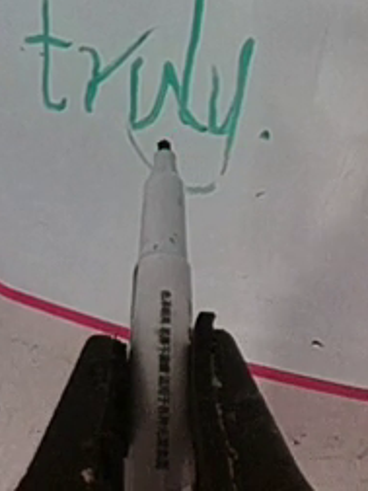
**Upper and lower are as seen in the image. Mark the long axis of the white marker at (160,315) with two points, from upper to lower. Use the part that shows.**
(165,141) and (155,490)

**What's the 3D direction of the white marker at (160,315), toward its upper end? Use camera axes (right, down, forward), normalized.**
(-0.01, -0.66, 0.75)

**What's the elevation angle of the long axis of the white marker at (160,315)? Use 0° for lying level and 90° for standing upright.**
27°.

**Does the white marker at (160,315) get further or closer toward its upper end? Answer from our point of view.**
Further.

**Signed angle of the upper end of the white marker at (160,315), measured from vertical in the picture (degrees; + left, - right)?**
-2

